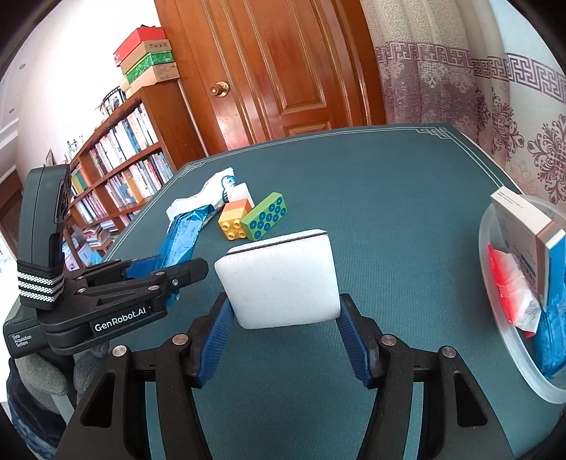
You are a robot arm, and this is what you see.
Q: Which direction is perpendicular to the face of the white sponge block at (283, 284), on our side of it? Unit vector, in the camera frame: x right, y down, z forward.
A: [-0.11, 0.08, -0.99]
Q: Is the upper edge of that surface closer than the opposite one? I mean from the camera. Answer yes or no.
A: Yes.
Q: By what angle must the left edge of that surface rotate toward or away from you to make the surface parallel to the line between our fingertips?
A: Turn it toward me by 6°.
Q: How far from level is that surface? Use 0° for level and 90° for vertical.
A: 54°.
